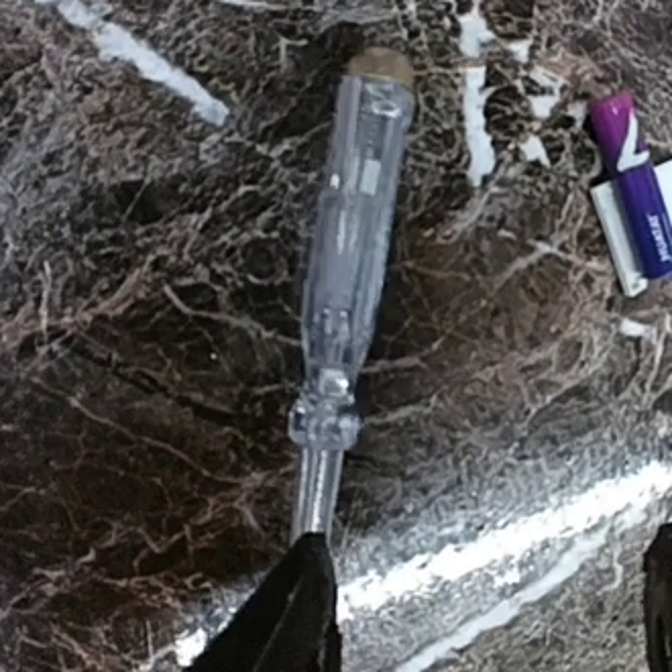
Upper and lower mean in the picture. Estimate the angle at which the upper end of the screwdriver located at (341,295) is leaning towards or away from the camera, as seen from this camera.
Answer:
6 deg towards
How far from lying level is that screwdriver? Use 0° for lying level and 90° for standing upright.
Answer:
6 deg
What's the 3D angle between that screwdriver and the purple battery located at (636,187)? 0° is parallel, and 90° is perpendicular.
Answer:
29 deg
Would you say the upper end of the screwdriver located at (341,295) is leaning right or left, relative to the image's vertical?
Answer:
Right
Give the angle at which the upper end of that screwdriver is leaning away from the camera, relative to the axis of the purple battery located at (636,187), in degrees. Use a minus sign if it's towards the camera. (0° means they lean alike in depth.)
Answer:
1
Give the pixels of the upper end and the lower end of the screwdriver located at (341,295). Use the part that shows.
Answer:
(384,49) and (308,542)
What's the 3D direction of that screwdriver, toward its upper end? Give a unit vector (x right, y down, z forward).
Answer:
[0.15, -0.98, -0.15]
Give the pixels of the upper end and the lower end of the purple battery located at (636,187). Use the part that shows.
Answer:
(607,98) and (664,276)
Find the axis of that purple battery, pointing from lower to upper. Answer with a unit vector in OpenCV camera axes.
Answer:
[-0.34, -0.92, -0.16]
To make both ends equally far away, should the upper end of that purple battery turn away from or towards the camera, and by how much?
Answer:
Turn it 6 deg away from the camera
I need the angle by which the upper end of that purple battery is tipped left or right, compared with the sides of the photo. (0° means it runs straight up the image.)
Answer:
18 deg left
